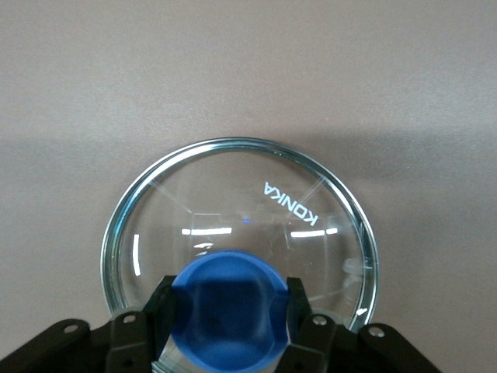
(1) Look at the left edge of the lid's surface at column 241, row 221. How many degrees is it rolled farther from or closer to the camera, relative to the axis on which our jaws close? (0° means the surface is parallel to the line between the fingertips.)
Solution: farther from the camera by 2°
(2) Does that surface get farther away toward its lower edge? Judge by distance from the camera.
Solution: yes
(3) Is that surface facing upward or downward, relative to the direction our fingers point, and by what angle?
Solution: downward by 1°
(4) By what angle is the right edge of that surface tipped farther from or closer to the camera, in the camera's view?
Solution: closer to the camera by 4°
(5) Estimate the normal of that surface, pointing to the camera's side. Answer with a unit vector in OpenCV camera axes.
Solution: [-0.05, 0.10, -0.99]
